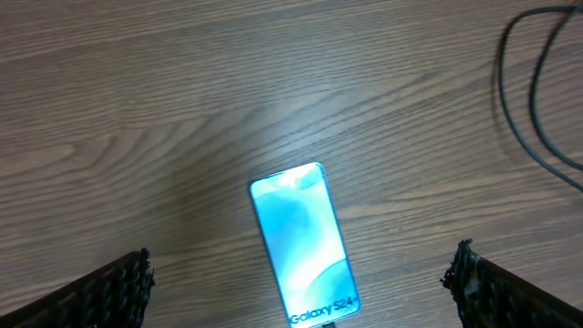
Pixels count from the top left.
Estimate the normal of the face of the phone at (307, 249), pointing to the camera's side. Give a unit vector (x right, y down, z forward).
[0.06, 0.01, -1.00]
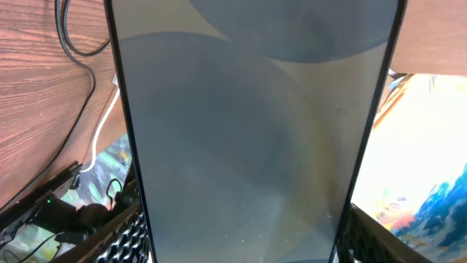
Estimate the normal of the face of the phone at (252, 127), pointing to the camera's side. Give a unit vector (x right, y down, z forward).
[-0.04, 0.40, -0.92]
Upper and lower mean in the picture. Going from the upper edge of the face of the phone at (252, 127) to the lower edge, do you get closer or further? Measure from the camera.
further
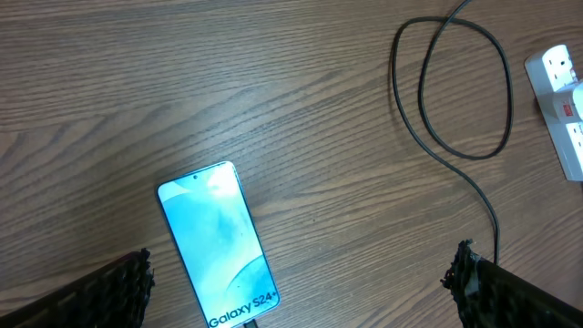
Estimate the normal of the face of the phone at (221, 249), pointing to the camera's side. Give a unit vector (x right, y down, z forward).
[0.29, 0.01, -0.96]
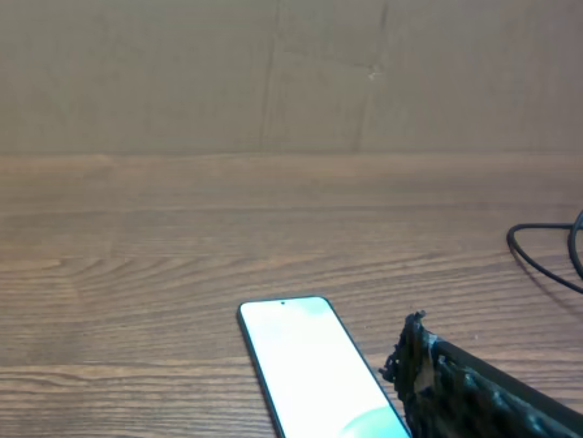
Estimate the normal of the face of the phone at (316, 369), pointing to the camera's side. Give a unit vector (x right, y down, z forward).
[0.13, -0.85, -0.52]
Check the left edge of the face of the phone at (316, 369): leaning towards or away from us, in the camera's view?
towards us
